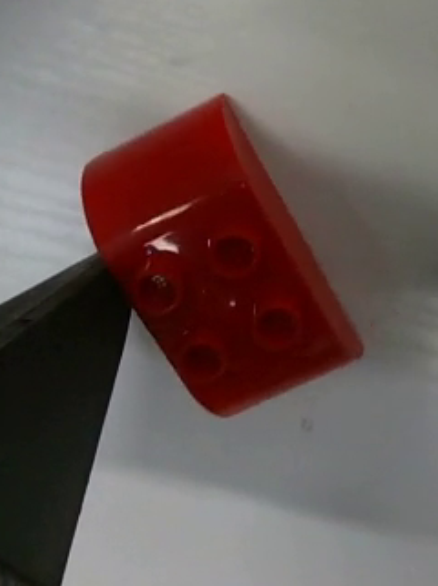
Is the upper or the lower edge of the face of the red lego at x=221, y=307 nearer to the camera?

Upper

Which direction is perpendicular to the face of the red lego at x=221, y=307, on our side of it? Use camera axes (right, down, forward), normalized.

x=-0.07, y=0.47, z=-0.88

